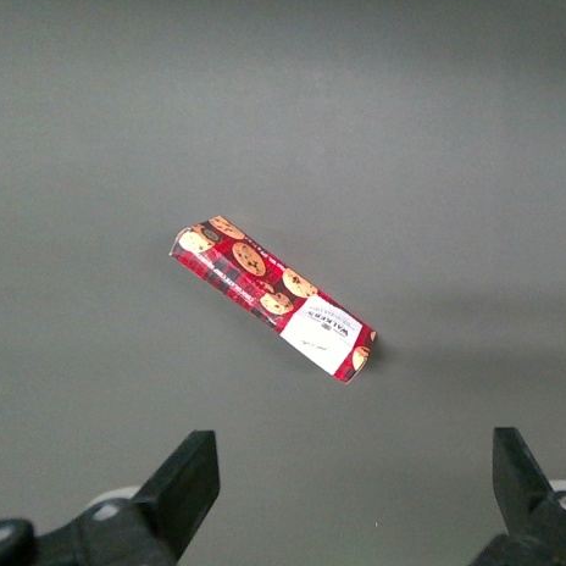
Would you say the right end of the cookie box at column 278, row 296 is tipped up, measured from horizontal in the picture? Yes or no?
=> no
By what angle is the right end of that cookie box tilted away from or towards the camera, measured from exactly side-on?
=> towards by 6 degrees
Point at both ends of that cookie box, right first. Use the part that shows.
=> column 363, row 365 and column 187, row 223
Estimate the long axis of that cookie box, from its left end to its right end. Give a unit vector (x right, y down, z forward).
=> [0.77, 0.63, -0.11]
